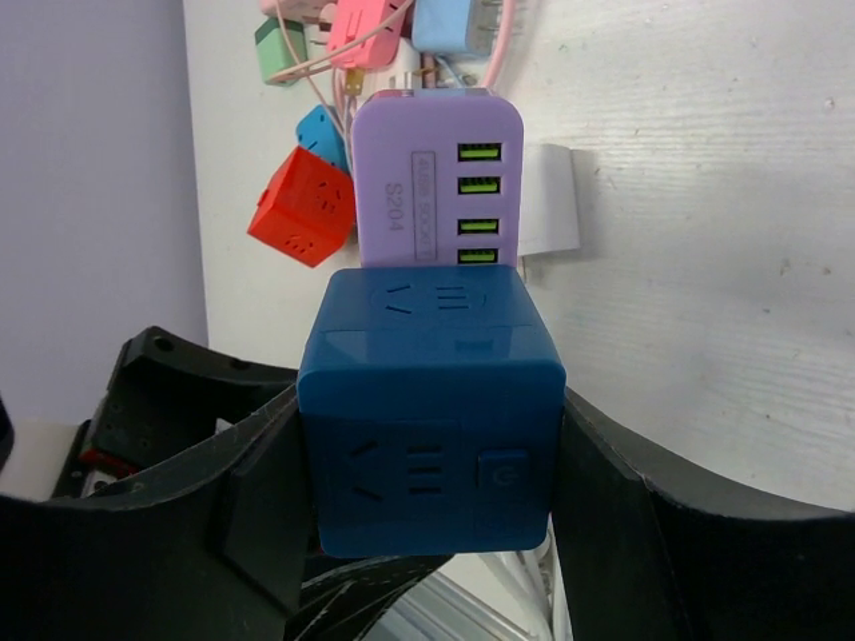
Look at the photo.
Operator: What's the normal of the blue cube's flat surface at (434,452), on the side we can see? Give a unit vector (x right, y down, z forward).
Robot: [0.01, 0.39, -0.92]
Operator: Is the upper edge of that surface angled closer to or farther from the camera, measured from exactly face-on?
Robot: closer
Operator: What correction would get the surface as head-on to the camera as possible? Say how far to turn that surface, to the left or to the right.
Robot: turn it left by 2°
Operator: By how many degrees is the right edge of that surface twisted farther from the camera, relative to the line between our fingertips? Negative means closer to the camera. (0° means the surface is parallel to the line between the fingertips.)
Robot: 2
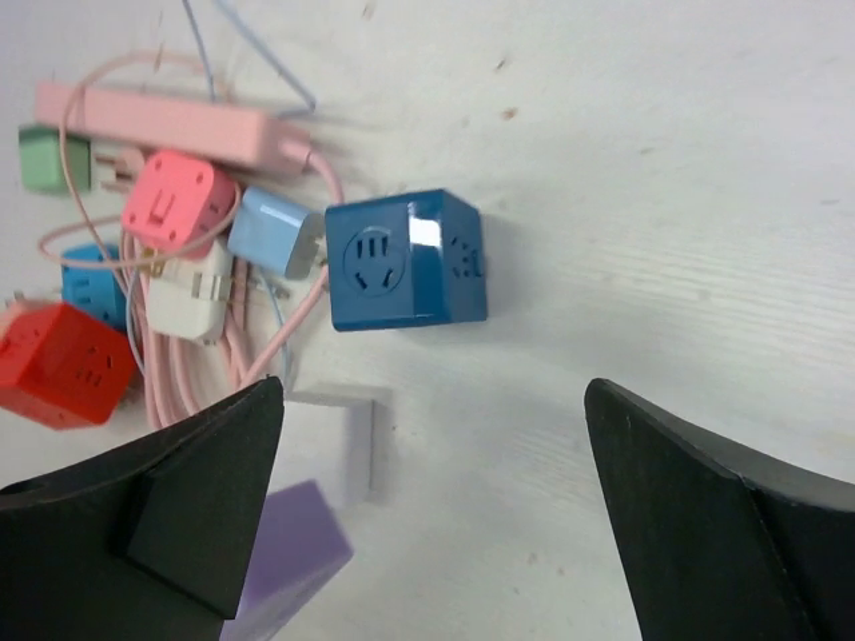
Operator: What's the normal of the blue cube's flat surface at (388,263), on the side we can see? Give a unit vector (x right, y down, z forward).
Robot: [-0.38, 0.05, -0.92]
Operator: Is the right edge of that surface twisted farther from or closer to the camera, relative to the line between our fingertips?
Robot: closer
